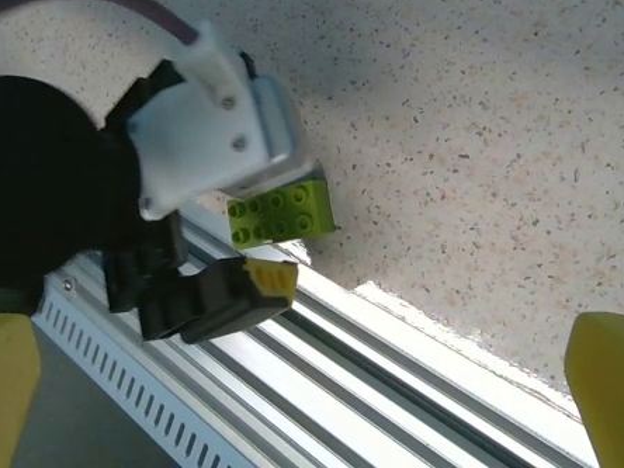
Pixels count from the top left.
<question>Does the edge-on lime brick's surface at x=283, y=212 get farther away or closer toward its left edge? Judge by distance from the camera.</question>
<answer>farther away</answer>
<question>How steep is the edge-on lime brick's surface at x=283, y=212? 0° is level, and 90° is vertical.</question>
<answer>5 degrees</answer>
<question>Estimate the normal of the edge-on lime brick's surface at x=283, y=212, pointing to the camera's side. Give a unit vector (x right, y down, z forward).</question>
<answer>x=-0.46, y=0.13, z=-0.88</answer>
